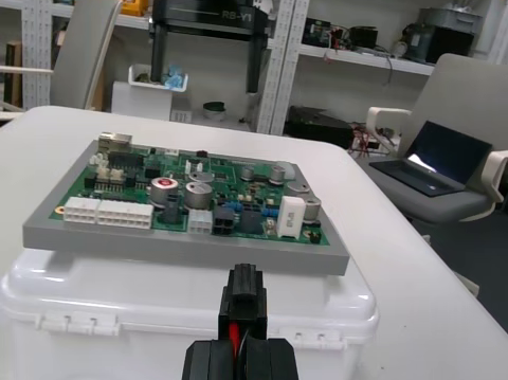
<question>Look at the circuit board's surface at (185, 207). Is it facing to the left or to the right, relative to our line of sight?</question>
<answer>right</answer>
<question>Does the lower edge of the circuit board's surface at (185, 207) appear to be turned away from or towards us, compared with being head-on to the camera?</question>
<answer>towards</answer>
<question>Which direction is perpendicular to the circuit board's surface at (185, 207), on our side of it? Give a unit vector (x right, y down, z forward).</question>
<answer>[0.15, -0.90, -0.40]</answer>
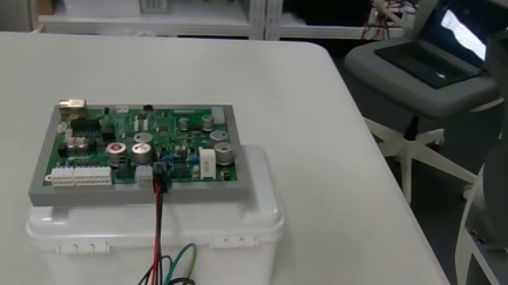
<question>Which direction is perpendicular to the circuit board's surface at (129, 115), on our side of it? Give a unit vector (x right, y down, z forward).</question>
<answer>[0.05, -0.87, -0.49]</answer>
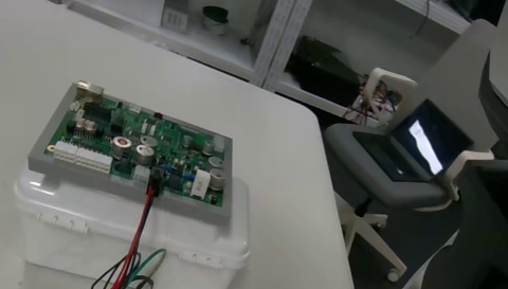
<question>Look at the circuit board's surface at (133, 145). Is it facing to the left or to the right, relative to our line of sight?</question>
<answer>right</answer>
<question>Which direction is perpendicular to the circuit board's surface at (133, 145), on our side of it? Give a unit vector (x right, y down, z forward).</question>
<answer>[0.34, -0.84, -0.42]</answer>
